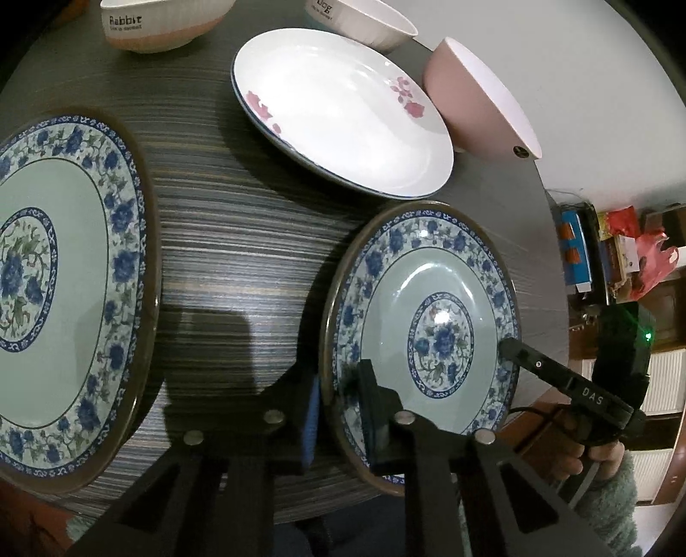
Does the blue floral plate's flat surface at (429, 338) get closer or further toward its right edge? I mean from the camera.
further

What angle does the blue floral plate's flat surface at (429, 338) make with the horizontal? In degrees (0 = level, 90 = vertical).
1°

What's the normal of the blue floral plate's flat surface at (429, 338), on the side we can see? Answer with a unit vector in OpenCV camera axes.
(0.48, -0.17, -0.86)

